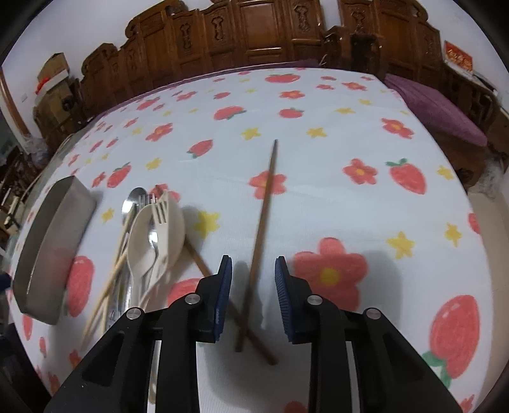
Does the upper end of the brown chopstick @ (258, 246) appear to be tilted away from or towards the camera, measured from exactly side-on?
Away

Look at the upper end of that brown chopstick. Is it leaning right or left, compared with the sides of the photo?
Right

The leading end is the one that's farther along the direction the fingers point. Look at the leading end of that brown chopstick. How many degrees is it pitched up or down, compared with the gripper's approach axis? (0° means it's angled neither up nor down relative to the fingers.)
Up by 42 degrees

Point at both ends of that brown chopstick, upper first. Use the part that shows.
(276, 139) and (237, 352)

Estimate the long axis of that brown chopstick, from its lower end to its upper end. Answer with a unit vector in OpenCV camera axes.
x=0.17, y=-0.81, z=0.57

